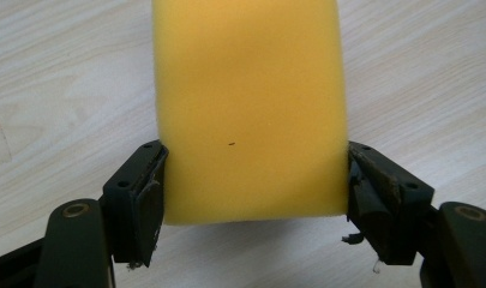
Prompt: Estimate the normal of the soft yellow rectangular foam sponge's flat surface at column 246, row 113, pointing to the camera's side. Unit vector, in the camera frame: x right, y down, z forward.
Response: (0.00, -0.04, -1.00)

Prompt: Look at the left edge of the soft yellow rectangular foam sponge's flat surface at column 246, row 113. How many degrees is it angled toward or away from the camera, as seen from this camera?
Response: 1 degree toward

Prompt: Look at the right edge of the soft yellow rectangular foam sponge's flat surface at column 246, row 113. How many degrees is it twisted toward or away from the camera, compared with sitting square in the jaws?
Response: 2 degrees toward

